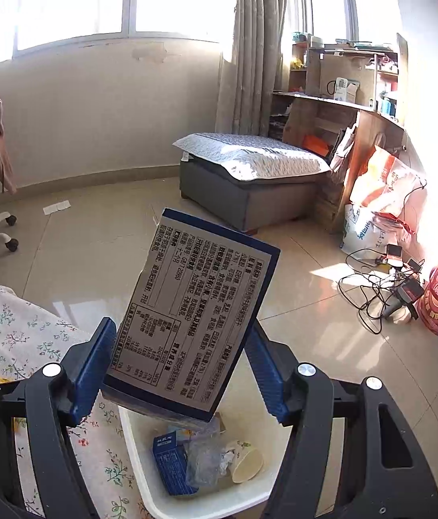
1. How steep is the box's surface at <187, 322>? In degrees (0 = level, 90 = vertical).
46 degrees.
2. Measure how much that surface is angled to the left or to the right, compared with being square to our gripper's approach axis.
4 degrees left.
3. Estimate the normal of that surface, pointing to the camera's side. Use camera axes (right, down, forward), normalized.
x=0.10, y=-0.13, z=-0.99
